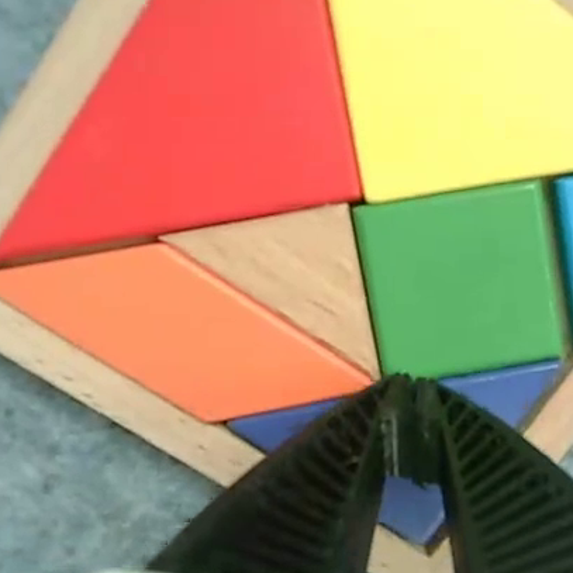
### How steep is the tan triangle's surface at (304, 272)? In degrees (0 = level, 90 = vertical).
2°

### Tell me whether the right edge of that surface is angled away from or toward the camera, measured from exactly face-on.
toward

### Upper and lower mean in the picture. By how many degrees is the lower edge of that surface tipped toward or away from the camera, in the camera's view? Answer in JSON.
{"direction": "away", "degrees": 11}

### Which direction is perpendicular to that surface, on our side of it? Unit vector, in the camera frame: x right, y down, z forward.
[-0.19, 0.20, -0.96]

